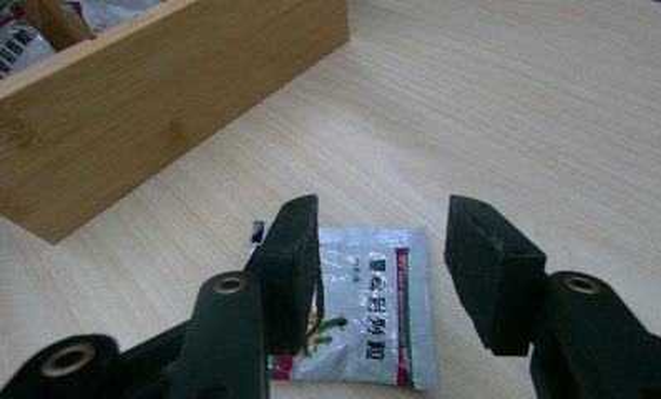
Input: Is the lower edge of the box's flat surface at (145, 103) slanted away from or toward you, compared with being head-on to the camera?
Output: away
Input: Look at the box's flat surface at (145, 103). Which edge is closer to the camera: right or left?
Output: left
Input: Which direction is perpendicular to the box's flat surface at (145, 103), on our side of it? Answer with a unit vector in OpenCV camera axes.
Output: [0.70, 0.53, -0.48]
